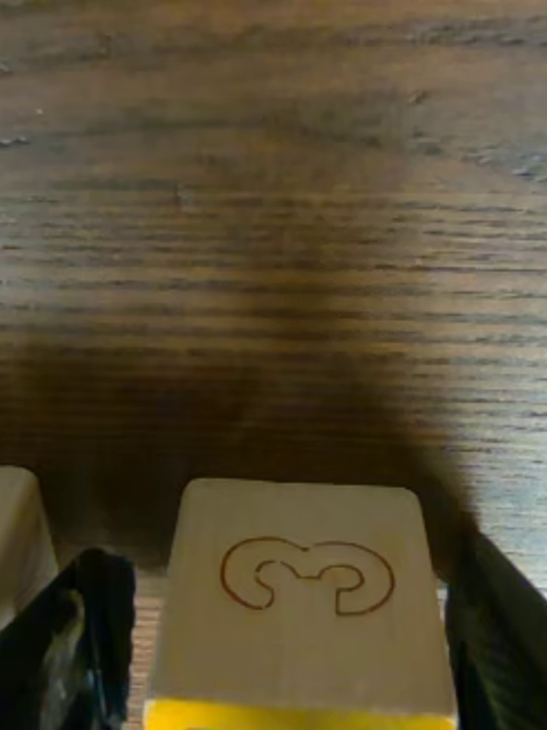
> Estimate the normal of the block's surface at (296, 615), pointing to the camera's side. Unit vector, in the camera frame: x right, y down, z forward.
x=0.02, y=-0.80, z=-0.60
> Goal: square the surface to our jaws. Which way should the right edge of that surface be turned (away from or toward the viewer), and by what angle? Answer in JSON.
{"turn": "none", "degrees": 0}
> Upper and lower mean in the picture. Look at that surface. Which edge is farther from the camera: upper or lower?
Upper.
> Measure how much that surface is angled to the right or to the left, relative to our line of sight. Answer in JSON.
{"direction": "right", "degrees": 3}
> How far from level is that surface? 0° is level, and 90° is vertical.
87°.
